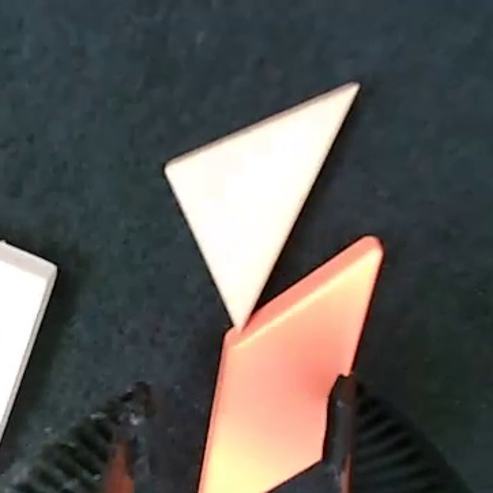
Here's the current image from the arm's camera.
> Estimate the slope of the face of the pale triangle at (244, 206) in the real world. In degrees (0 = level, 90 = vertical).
5°
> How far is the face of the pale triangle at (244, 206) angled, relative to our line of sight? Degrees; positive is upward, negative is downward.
-14
